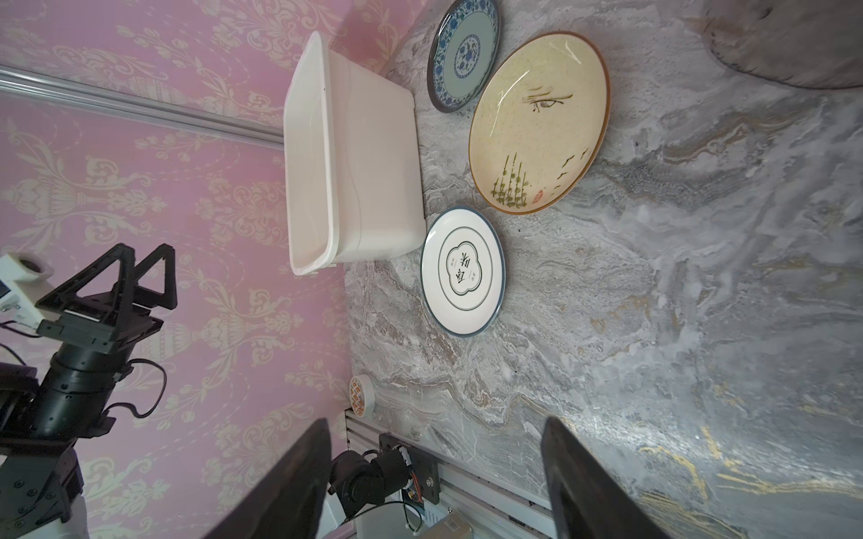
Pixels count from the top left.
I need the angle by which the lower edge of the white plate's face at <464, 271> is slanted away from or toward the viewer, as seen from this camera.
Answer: Away by 2 deg.
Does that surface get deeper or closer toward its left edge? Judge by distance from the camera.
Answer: Deeper.
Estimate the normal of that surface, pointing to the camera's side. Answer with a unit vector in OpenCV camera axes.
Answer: [-0.78, 0.02, -0.62]
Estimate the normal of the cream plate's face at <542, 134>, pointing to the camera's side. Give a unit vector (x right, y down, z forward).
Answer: [-0.79, 0.02, -0.62]
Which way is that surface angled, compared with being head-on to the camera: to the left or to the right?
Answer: Left.
